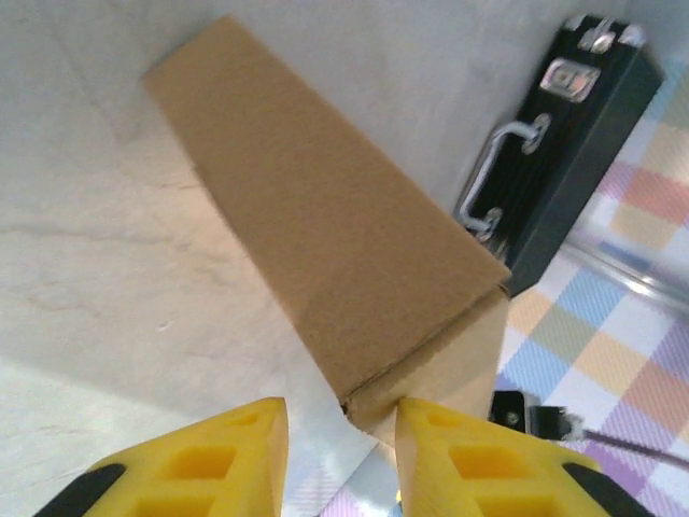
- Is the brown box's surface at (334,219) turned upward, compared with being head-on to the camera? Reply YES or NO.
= YES
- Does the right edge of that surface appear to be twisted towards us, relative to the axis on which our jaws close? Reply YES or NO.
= YES
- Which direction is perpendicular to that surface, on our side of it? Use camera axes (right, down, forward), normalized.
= [-0.24, -0.42, -0.88]
